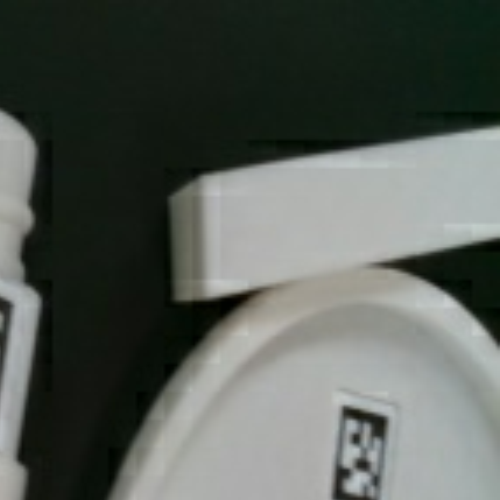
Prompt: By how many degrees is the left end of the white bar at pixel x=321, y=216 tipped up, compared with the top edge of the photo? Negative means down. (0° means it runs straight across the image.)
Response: -12

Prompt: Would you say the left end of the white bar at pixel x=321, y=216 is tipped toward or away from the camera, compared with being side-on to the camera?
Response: Toward

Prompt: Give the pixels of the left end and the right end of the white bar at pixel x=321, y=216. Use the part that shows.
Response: x=174, y=248 and x=499, y=179

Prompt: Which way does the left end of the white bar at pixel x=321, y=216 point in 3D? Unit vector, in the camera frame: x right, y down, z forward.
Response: (-0.89, 0.10, -0.44)

